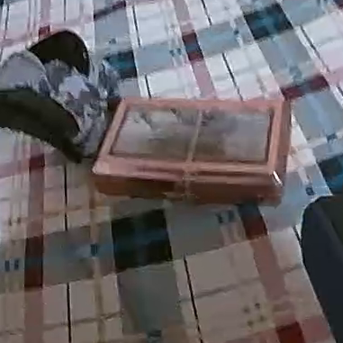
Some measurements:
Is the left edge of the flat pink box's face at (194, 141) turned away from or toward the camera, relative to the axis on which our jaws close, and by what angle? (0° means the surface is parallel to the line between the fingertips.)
12° away

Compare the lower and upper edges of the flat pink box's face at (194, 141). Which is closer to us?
lower

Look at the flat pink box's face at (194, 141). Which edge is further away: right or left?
left

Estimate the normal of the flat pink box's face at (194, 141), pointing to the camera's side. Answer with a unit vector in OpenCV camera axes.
[-0.17, -0.61, -0.77]

